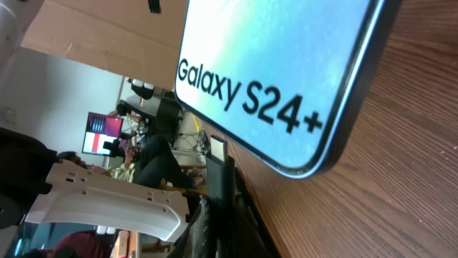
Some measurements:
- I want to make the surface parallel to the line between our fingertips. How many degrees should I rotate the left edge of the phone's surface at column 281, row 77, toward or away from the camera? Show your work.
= Normal (right, down, forward): (-0.77, -0.03, -0.64)
Line between the fingertips: (1.00, 0.01, 0.00)
Result: Turn it 50° toward the camera
